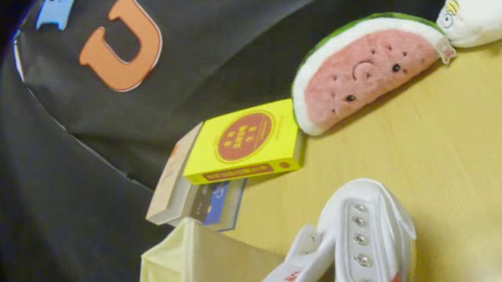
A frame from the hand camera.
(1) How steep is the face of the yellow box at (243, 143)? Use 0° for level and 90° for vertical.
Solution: 22°
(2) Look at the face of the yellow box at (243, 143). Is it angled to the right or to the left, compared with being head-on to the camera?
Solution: To the left
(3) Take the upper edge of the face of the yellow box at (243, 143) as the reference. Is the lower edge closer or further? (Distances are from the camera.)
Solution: Closer
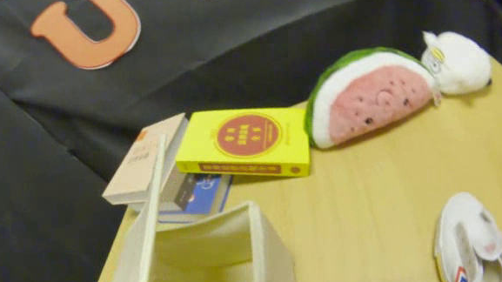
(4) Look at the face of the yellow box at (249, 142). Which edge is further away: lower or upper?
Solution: The upper edge
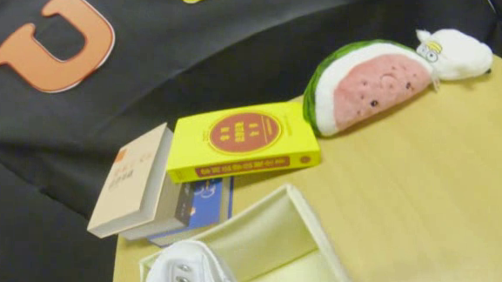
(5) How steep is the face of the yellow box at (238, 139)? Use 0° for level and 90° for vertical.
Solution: 21°
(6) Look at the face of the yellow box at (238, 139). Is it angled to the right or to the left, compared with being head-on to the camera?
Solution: To the left
